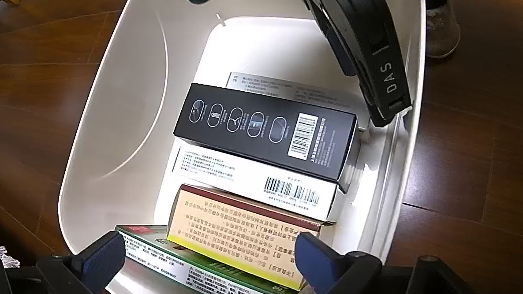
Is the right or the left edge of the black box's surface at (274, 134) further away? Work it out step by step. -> Normal (right, down, forward): [-0.35, -0.21, -0.91]
Result: Left
